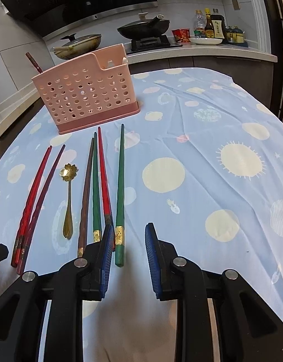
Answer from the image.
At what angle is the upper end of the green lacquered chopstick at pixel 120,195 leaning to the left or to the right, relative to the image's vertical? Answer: 1 degree right.
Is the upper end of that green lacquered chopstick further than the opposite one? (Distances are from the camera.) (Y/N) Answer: Y
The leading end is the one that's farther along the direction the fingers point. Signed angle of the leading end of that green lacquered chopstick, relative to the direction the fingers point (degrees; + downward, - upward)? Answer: -34
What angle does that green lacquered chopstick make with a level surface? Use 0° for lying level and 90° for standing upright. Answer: 1 degree.
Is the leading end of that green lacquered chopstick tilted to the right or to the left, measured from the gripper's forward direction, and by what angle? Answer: 1 degree left.
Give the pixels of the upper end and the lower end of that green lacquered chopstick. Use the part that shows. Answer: 122,124 and 119,266
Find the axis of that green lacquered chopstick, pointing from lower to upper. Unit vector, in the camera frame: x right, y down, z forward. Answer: [-0.06, -0.73, 0.68]
